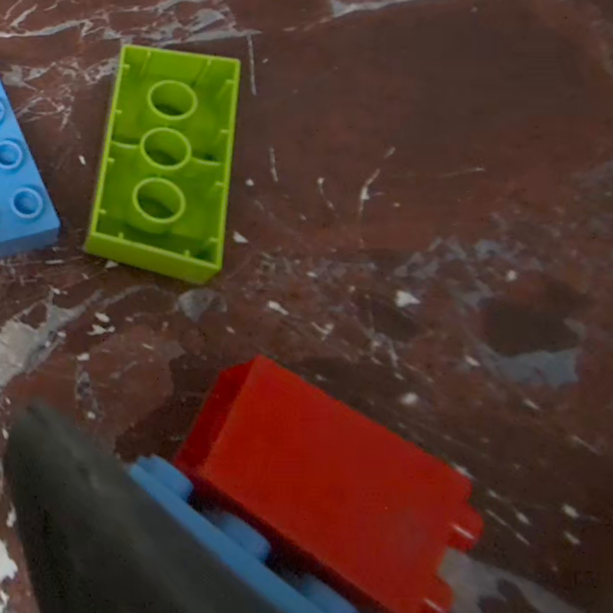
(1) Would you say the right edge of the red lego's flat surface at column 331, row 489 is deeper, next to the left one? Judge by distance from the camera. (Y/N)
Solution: Y
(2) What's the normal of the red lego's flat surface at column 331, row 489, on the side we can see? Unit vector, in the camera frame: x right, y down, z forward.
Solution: [0.34, -0.22, -0.92]
